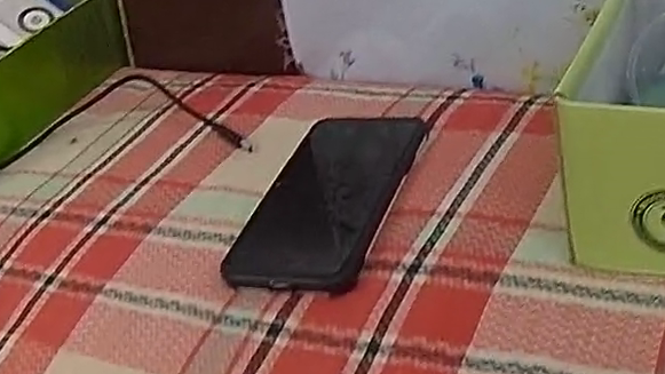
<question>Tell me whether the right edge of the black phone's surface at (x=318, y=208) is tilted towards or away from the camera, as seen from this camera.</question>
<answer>towards the camera</answer>
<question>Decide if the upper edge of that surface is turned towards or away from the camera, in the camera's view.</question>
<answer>away from the camera</answer>
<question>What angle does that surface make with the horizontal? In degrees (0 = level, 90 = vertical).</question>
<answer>0°</answer>
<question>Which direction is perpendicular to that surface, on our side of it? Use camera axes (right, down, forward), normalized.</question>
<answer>x=-0.22, y=-0.82, z=-0.53</answer>
